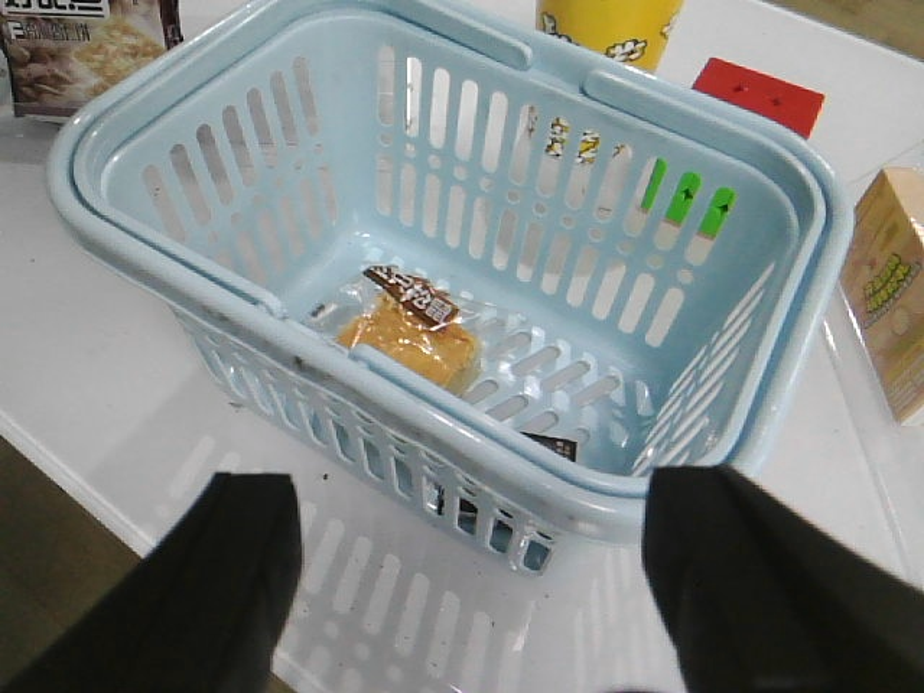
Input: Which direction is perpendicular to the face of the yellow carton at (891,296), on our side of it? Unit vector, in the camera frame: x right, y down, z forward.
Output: [-1.00, -0.04, -0.07]
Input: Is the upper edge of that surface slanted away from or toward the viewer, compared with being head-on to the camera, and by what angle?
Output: 6 degrees away
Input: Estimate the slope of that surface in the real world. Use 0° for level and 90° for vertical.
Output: 89 degrees
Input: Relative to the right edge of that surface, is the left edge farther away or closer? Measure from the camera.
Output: farther away
